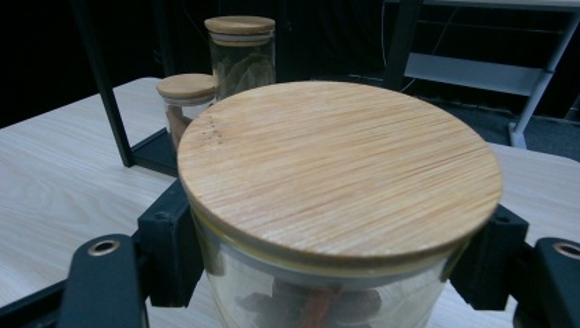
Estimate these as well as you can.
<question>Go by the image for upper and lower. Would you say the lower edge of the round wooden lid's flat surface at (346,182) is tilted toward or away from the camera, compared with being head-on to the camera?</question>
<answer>Toward</answer>
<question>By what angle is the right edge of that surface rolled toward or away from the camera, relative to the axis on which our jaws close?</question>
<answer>Away by 1°</answer>
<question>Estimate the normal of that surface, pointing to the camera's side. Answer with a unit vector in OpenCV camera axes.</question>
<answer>x=0.03, y=-0.79, z=-0.61</answer>
